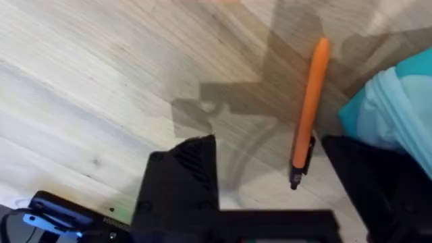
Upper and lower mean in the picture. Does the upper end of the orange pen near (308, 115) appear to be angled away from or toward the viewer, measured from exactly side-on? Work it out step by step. Ends: upper (324, 38); lower (292, 189)
Axis, lower to upper (right, down, forward): x=-0.05, y=-0.80, z=-0.60
Result: Toward the viewer
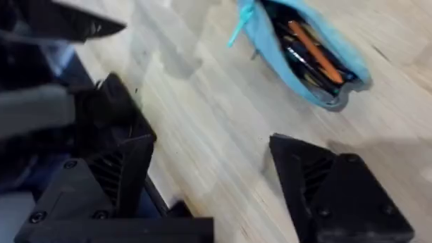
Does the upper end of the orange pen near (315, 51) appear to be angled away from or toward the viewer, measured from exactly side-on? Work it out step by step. Ends: upper (290, 20); lower (341, 83)
Axis, lower to upper (right, down, forward): x=-0.49, y=-0.82, z=0.30
Result: Away from the viewer
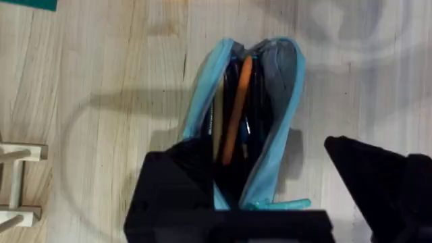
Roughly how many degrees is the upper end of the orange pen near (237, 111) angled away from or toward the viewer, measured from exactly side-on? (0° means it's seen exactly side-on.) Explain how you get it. Ends: upper (250, 56); lower (224, 164)
Axis, lower to upper (right, down, forward): x=0.23, y=-0.97, z=0.01
Result: 4° away from the viewer
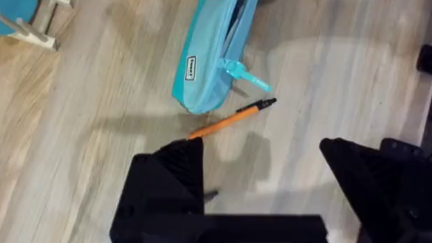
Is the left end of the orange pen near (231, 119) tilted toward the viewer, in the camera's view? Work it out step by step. Ends: left (188, 139); right (275, 98)
Axis, right to left (right, down, forward): x=-0.89, y=0.42, z=-0.16
Result: Yes
